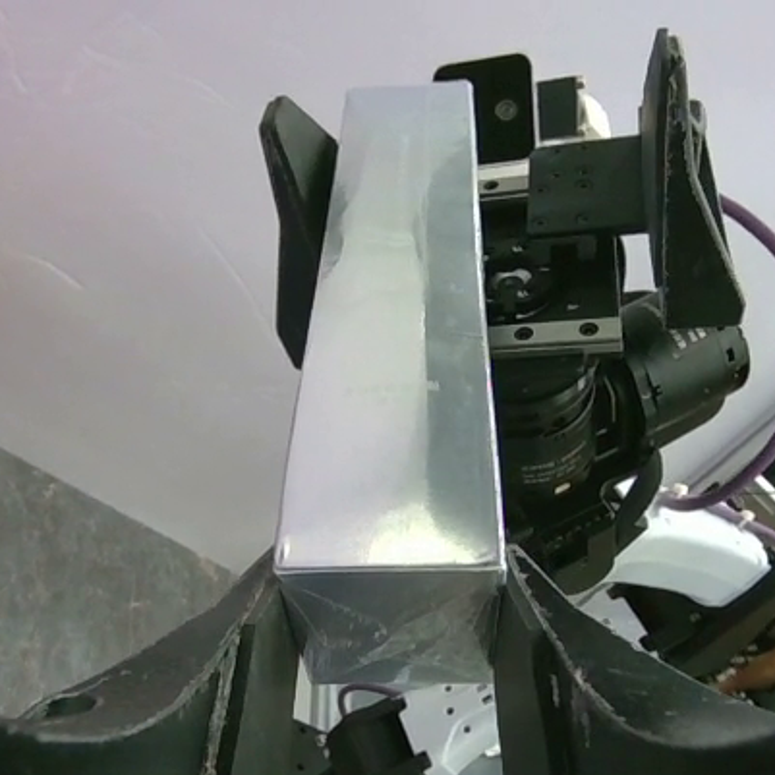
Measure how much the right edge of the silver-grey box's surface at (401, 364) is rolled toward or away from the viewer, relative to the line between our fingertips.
Toward the viewer by 3°
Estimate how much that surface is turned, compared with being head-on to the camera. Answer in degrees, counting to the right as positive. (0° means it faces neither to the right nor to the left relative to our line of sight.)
-5
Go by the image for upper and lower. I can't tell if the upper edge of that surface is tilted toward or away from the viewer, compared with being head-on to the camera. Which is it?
Away from the viewer
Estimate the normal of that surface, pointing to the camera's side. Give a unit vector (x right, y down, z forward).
x=-0.08, y=-0.68, z=-0.73
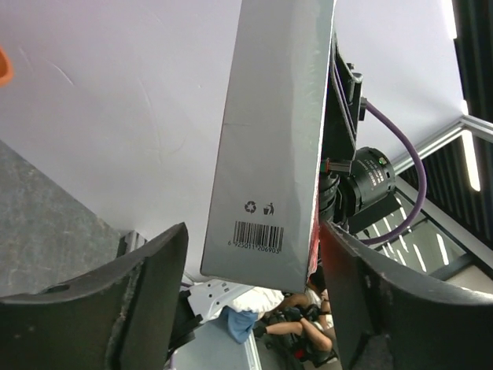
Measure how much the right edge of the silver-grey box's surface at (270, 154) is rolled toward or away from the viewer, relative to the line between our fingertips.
Toward the viewer by 6°
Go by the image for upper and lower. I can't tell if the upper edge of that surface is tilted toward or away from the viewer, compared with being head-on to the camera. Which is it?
Away from the viewer
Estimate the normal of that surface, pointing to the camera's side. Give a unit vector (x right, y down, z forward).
x=-0.13, y=-0.14, z=-0.98
